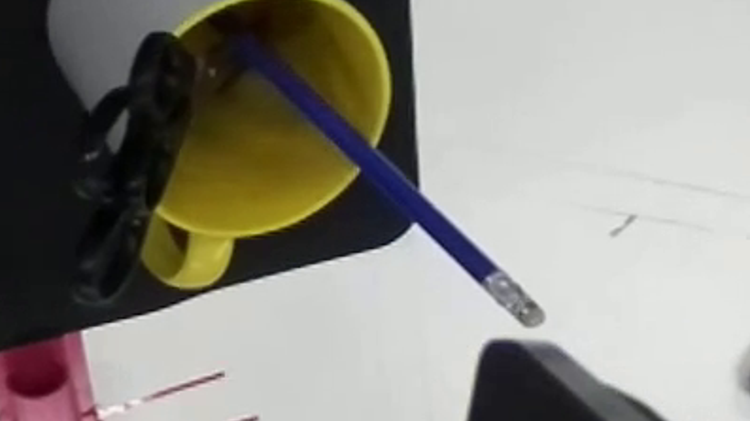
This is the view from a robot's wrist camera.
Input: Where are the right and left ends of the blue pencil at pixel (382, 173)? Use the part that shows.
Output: (539, 324) and (235, 32)
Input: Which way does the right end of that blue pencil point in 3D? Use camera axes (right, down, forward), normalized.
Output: [0.67, 0.71, -0.24]
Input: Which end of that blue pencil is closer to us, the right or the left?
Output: The right end.
